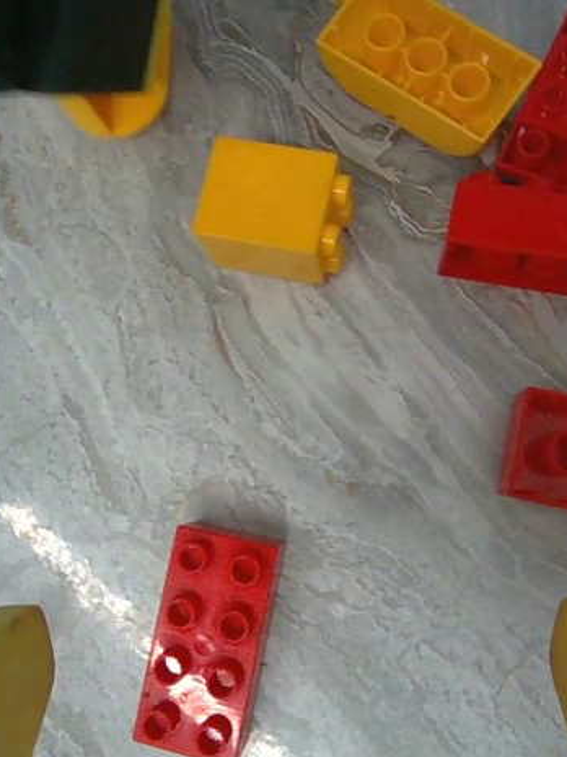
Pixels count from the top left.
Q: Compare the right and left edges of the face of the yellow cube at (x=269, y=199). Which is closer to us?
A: right
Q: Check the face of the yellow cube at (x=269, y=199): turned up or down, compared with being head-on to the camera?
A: up
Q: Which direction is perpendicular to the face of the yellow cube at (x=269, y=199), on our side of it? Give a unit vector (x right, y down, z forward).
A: (-0.16, -0.17, -0.97)
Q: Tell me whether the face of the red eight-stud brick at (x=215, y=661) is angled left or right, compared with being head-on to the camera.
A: left
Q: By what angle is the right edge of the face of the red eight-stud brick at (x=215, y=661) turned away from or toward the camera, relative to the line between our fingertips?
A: toward by 8 degrees
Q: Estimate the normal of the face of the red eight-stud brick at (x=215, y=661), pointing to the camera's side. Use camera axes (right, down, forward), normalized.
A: (-0.17, -0.14, -0.97)
